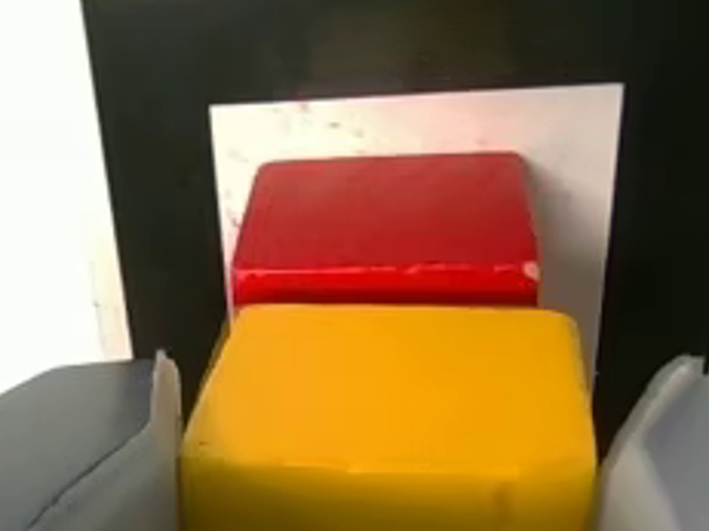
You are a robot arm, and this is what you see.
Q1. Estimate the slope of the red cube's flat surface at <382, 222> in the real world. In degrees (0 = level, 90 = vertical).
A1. 89°

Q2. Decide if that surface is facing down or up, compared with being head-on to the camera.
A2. up

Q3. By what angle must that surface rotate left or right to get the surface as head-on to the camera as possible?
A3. turn it right by 5°

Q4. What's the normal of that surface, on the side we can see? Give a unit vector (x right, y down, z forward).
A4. (-0.04, -0.90, -0.43)

